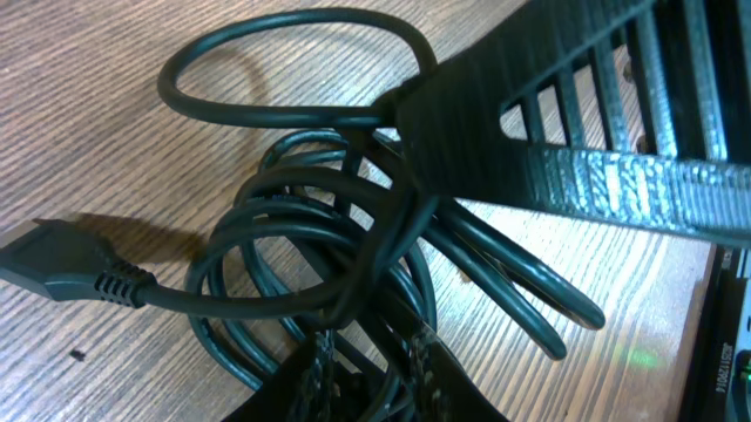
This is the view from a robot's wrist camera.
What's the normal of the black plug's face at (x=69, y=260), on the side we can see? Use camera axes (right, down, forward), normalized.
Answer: x=0.08, y=-0.61, z=-0.79
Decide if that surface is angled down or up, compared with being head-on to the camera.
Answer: up
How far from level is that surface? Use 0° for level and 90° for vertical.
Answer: 37°
